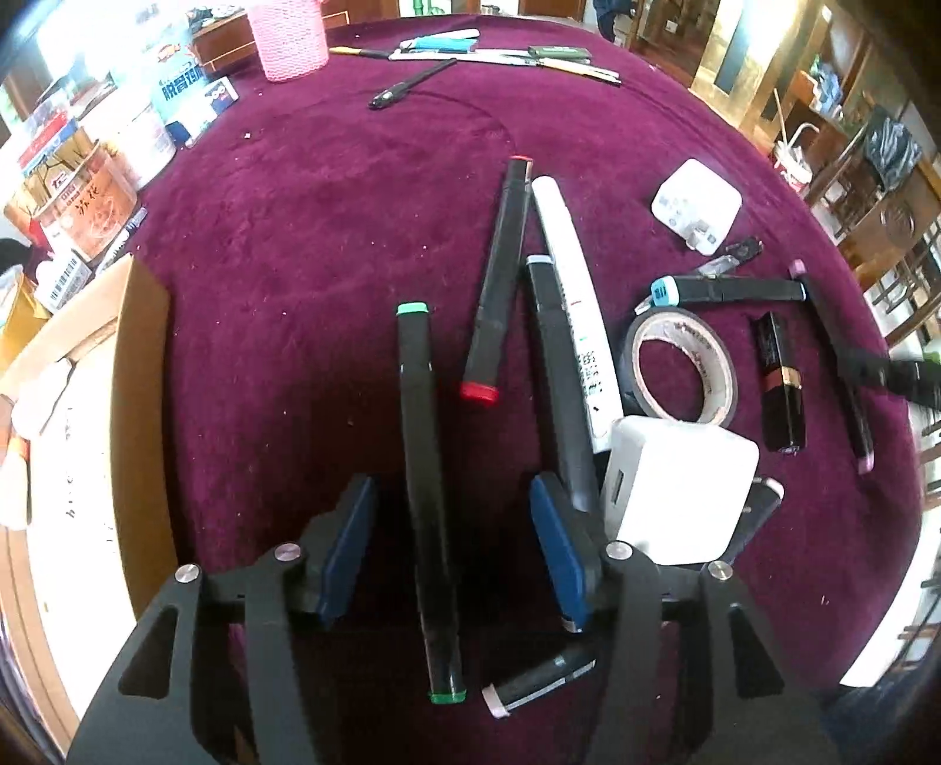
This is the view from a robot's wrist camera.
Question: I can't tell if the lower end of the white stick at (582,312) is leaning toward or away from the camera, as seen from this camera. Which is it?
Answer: Toward

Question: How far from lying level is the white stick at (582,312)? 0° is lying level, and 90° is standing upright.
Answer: 1°

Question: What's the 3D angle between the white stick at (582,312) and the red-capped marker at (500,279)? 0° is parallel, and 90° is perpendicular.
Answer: 15°

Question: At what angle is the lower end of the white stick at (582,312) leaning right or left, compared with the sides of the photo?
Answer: 14° right

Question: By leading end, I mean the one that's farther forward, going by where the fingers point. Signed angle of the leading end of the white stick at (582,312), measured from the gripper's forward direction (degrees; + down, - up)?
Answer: -53

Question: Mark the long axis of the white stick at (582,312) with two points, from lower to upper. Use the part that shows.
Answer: (610,451) and (540,177)

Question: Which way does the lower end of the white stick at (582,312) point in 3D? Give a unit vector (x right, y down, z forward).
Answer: x=0.06, y=0.92, z=-0.38

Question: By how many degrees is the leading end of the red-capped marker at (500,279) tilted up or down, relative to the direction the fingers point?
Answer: 54° up

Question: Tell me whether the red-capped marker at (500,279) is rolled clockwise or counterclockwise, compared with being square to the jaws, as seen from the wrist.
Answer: Clockwise

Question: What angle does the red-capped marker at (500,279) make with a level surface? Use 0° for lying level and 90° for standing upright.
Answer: 1°

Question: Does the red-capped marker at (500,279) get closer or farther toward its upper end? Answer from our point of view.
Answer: Farther

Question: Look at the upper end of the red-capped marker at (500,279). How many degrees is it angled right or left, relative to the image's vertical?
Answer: 11° right

